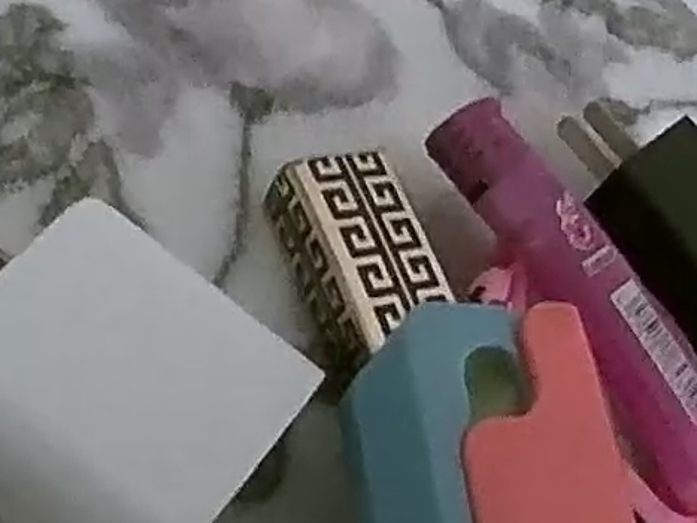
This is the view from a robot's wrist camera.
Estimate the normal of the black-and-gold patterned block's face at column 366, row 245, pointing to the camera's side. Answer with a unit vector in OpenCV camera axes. (0.39, -0.48, -0.78)
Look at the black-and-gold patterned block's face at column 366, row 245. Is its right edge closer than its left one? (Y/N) N
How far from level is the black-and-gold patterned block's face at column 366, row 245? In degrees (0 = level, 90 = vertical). 1°.
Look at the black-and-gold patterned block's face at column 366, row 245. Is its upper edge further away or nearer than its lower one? Further away.
